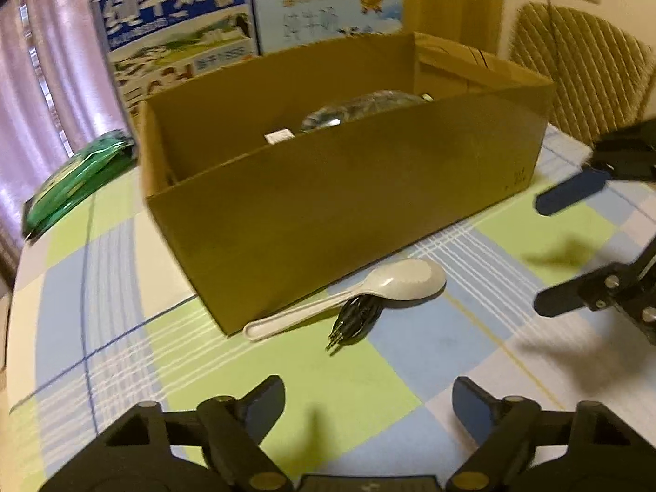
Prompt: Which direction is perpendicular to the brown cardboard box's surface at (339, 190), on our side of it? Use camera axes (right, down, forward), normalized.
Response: x=0.47, y=0.60, z=-0.65

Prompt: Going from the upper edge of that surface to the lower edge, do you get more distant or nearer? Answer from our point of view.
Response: more distant

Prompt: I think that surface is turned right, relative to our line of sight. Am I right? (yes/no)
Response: yes

